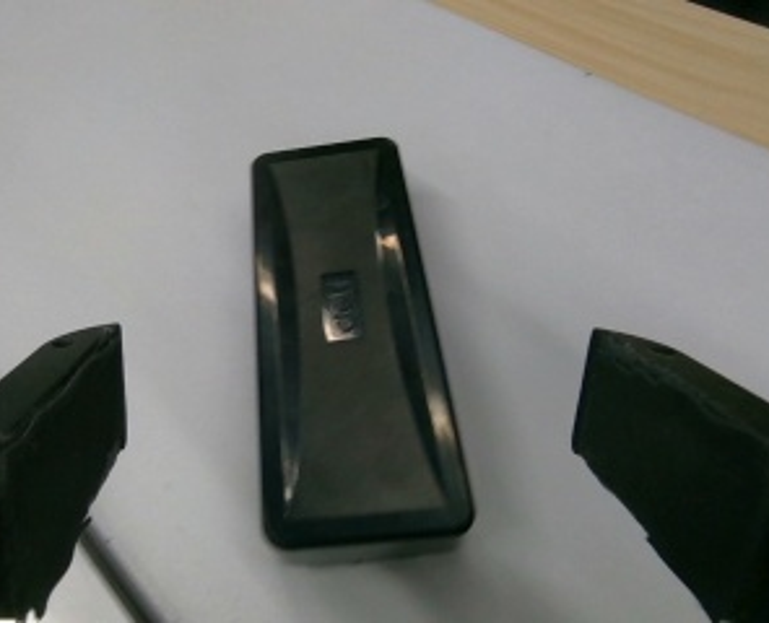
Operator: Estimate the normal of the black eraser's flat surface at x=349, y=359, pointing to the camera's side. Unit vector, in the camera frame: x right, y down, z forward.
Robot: x=0.02, y=-0.46, z=-0.89
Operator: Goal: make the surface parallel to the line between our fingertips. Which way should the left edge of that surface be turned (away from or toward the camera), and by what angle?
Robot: Turn it 8° toward the camera
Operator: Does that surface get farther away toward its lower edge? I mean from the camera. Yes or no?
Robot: No
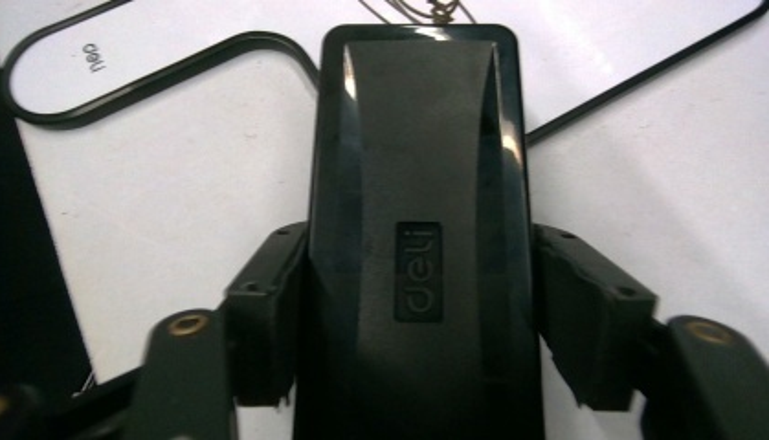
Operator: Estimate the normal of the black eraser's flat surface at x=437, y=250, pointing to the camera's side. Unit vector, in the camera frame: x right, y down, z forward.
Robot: x=-0.04, y=-0.26, z=-0.96
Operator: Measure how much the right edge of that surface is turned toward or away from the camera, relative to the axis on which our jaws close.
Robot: 3° toward the camera
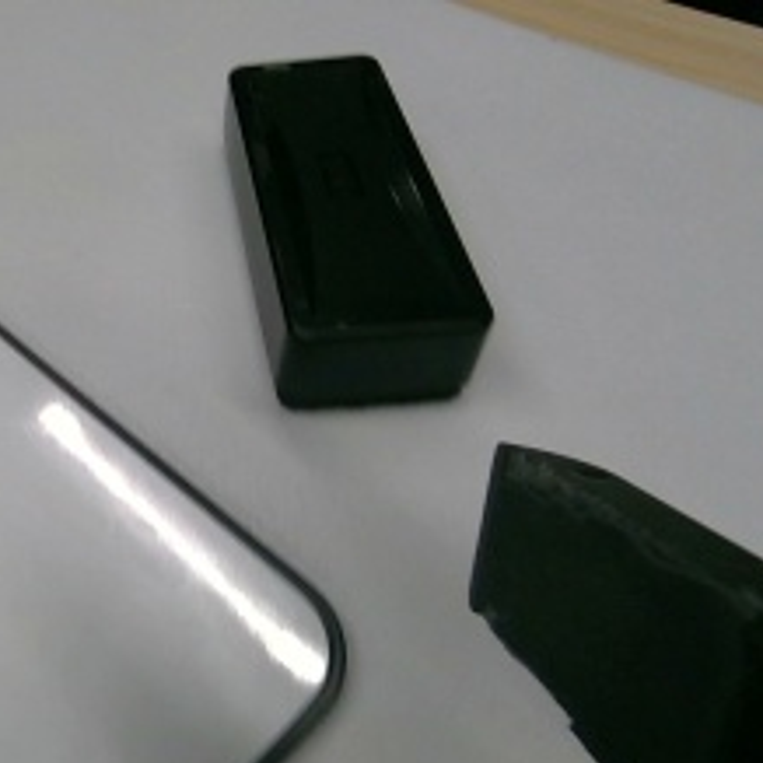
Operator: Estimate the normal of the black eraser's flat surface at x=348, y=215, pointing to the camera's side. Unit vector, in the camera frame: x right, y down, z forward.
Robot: x=0.19, y=-0.62, z=-0.77
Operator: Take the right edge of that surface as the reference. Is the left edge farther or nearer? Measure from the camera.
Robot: Nearer
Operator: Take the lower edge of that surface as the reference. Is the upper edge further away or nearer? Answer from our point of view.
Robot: Further away
